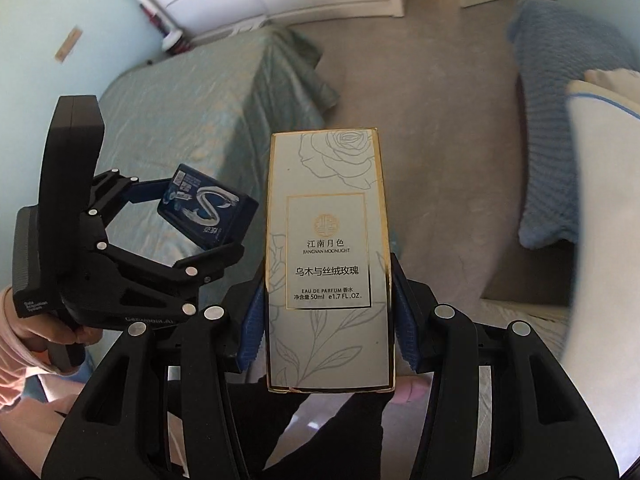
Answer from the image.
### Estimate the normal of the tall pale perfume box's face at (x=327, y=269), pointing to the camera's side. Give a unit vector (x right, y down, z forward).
(-0.12, -0.20, -0.97)

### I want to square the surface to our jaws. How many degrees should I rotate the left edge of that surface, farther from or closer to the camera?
turn it 5 deg closer to the camera

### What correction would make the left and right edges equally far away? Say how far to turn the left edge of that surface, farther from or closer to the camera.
turn it 5 deg closer to the camera

